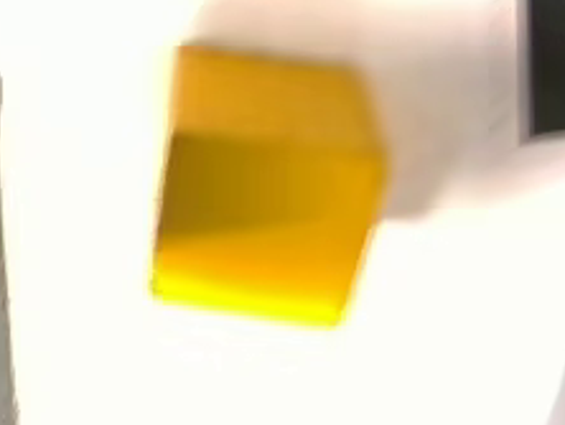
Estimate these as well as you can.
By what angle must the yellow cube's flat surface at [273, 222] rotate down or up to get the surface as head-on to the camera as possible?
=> turn it up by 29°
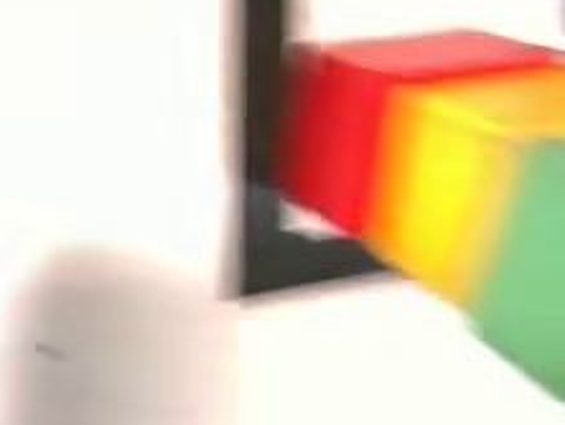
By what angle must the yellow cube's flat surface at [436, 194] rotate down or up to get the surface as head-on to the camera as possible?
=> turn it up by 9°
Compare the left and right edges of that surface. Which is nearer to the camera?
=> right
